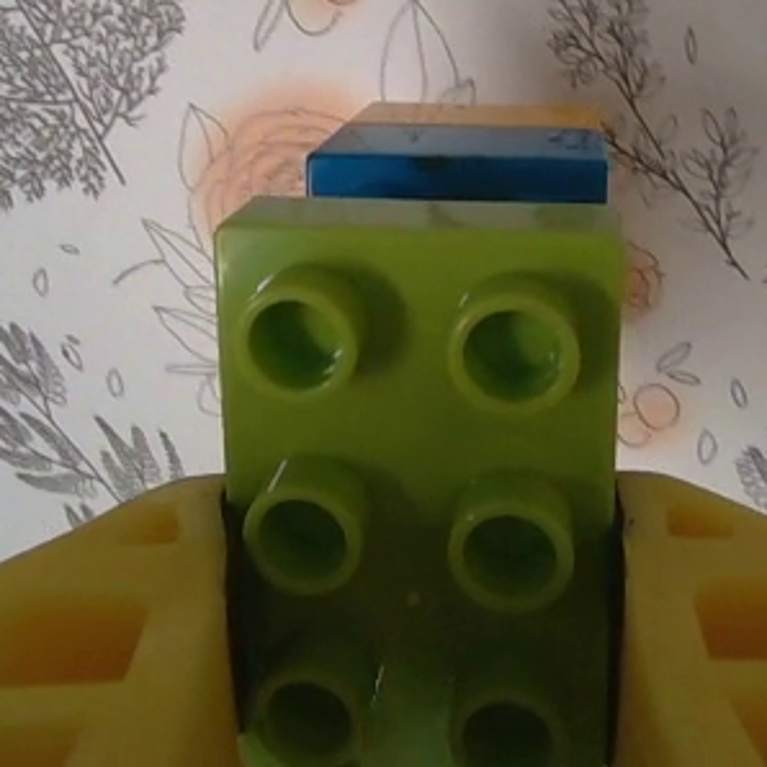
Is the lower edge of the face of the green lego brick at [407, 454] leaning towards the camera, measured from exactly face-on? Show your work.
Normal (right, down, forward): [-0.10, 0.37, -0.92]
Result: no

